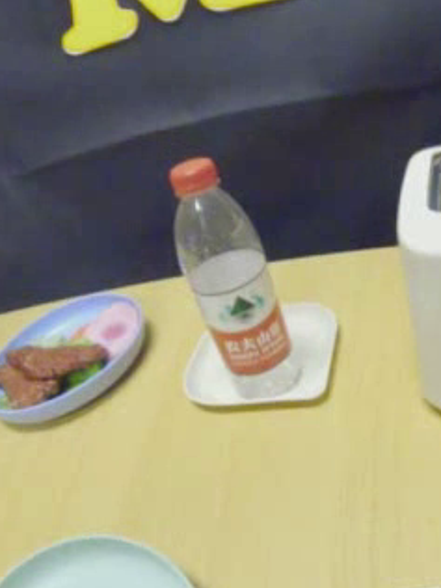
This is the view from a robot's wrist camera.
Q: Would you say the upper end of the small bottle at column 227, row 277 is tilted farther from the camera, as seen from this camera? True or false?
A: false
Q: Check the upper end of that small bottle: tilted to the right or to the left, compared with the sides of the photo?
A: to the left
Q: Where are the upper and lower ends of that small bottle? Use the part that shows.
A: column 188, row 159 and column 273, row 395
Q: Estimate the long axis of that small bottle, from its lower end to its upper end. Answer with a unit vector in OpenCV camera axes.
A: [-0.31, -0.88, -0.37]
